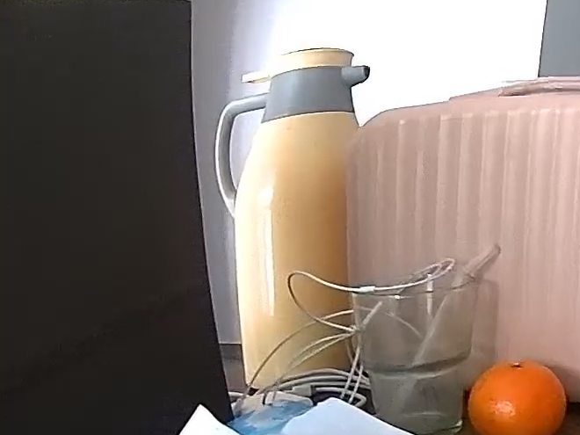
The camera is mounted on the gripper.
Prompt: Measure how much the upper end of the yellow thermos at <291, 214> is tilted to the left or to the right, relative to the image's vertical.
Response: Right by 9°.

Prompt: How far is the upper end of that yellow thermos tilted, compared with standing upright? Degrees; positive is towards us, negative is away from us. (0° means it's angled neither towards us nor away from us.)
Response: -7

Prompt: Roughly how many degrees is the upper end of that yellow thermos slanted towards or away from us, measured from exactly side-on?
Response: Away by 5°.

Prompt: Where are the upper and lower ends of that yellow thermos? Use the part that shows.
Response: <328, 47> and <274, 386>

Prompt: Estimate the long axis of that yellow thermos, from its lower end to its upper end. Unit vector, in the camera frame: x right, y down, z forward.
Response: (0.09, -0.99, 0.08)

